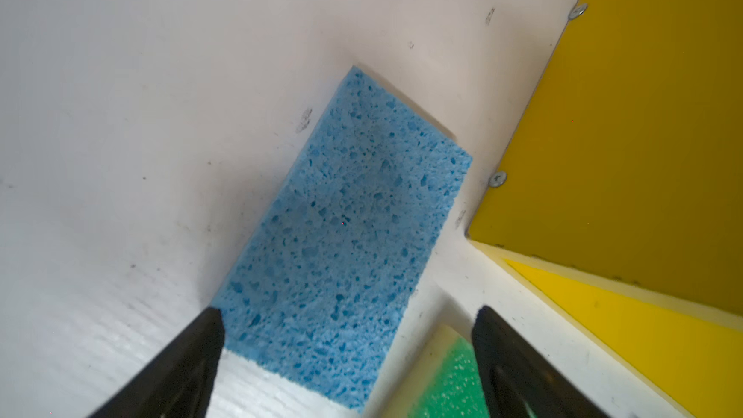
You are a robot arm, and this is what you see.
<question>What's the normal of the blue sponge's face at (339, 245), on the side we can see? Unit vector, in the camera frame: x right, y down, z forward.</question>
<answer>[0.35, 0.05, -0.94]</answer>
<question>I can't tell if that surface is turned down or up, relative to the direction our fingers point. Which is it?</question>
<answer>up</answer>
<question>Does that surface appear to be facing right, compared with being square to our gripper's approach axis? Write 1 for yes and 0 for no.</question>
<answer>1</answer>
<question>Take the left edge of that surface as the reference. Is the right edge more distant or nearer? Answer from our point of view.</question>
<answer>more distant</answer>
